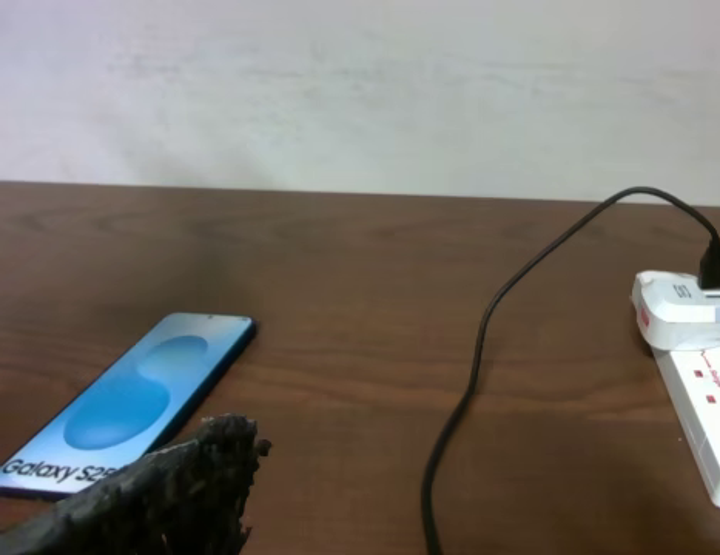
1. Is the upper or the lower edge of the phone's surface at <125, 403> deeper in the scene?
The upper edge.
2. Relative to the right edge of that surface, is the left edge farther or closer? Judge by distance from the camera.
Farther.
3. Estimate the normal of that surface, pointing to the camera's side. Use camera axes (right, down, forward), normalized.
[-0.13, -0.86, -0.50]
